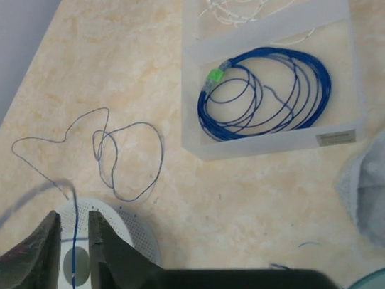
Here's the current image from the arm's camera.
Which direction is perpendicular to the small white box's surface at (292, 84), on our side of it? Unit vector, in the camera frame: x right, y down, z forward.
x=-0.37, y=-0.31, z=-0.87
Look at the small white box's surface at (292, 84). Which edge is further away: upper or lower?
Upper.
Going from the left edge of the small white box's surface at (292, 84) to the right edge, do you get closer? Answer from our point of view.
Yes.
